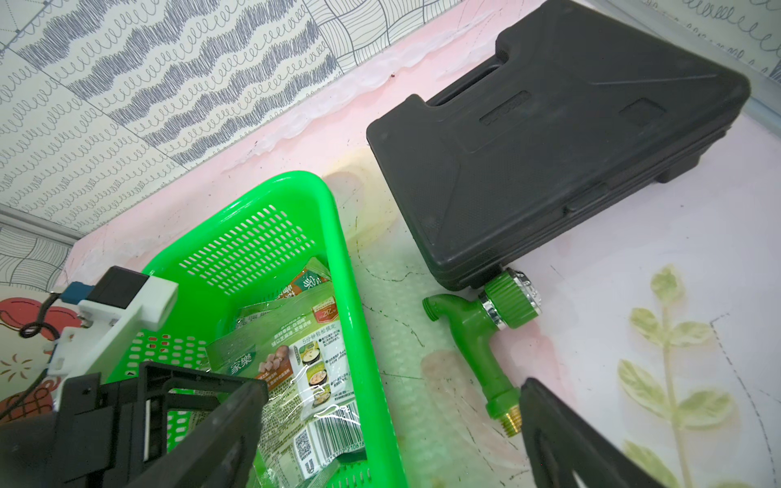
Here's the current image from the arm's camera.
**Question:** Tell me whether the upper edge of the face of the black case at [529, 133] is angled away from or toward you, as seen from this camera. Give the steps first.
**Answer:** Normal (right, down, forward): (-0.38, -0.42, -0.83)
Result: Away

